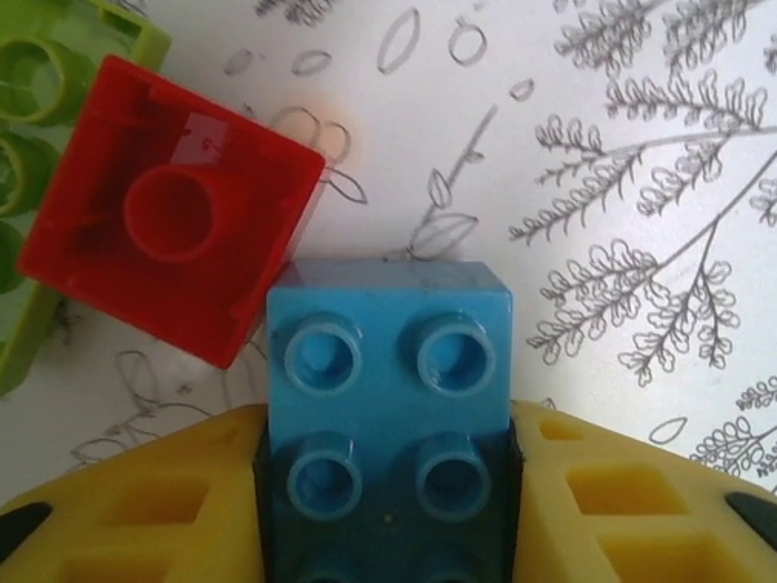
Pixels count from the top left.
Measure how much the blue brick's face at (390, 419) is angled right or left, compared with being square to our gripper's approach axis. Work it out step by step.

Normal (right, down, forward): x=0.03, y=0.19, z=-0.98
Fingers: x=-0.02, y=-0.55, z=0.84
Result: right by 1°

